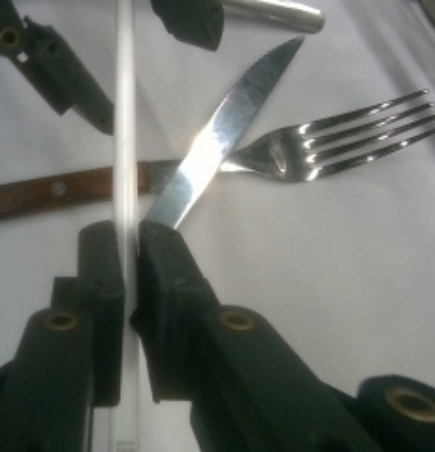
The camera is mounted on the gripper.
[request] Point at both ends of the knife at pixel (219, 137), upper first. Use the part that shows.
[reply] (293, 31) and (157, 227)
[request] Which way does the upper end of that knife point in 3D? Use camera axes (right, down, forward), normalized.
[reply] x=0.52, y=-0.81, z=0.26
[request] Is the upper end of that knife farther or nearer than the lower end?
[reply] Farther.
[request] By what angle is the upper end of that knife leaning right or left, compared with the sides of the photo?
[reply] 35 degrees right.
